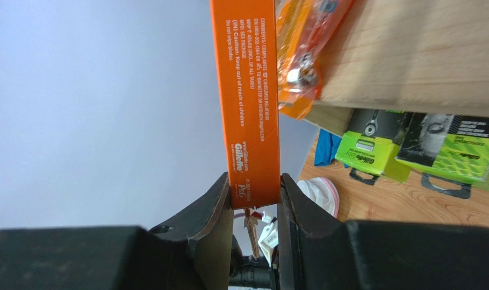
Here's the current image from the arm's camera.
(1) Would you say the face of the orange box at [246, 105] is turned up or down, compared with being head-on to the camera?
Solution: down
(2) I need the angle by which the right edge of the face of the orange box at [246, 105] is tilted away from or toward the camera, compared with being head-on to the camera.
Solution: 0 deg
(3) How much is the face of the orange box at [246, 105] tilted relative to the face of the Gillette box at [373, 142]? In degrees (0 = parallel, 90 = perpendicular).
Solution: 75 deg
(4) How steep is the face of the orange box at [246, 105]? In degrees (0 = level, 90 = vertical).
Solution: 74 deg
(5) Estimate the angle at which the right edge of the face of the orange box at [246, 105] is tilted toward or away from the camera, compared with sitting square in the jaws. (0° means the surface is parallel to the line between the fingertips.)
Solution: 3 deg away
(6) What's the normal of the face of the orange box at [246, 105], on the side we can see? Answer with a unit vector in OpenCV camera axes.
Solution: x=0.00, y=0.35, z=-0.94
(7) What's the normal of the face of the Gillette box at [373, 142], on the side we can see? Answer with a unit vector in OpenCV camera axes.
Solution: x=-0.87, y=-0.31, z=-0.39
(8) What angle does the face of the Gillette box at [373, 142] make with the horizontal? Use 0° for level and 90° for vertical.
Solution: 1 deg
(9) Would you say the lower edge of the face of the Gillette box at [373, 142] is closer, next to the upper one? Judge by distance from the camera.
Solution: yep
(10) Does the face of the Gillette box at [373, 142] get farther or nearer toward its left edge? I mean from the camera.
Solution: farther
